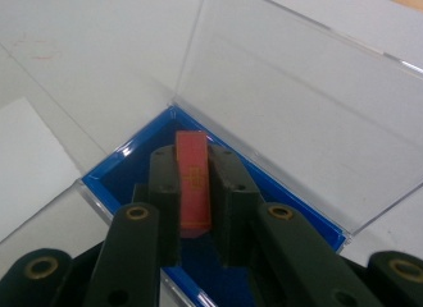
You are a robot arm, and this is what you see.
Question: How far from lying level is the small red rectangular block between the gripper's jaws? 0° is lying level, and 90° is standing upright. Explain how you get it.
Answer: Ends: upper column 191, row 131; lower column 198, row 237
Axis, lower to upper (right, down, forward): [-0.08, -0.91, 0.41]
Up: [0.08, -0.49, -0.87]
Result: 5°

